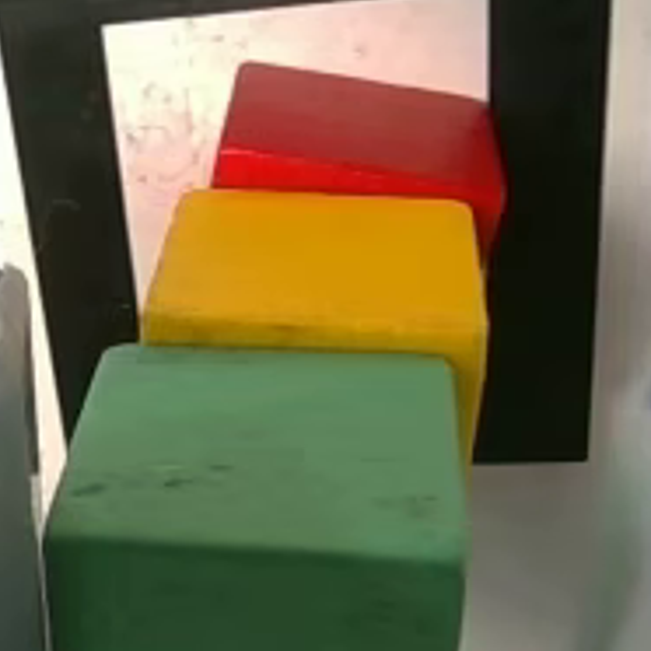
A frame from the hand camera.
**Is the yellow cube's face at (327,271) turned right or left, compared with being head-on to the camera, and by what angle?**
right by 5°

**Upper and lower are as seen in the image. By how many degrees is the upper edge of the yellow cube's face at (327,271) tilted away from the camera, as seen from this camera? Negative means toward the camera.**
65

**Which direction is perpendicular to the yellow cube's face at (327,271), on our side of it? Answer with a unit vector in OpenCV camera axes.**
[0.04, -0.89, -0.46]

